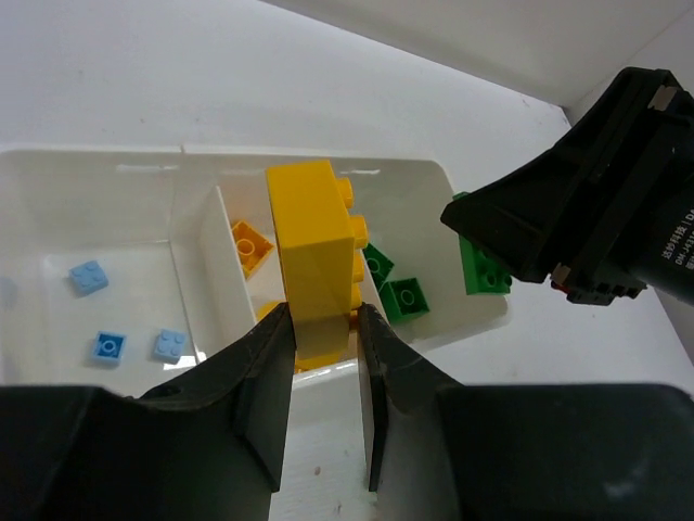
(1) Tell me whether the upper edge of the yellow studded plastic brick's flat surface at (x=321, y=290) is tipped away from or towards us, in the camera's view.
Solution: towards
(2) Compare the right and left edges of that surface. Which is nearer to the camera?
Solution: left
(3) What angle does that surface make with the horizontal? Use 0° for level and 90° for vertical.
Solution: 80 degrees
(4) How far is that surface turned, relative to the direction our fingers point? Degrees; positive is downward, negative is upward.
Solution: 4
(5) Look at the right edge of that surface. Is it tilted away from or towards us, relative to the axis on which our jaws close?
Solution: away
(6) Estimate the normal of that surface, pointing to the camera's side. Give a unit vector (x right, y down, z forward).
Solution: x=0.17, y=0.80, z=-0.58
